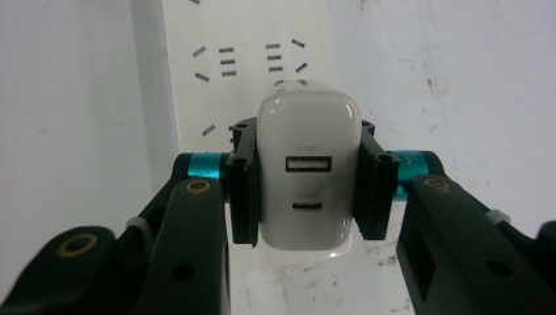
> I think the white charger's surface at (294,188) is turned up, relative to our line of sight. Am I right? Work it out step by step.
Normal (right, down, forward): x=-0.06, y=0.26, z=-0.97
Result: no
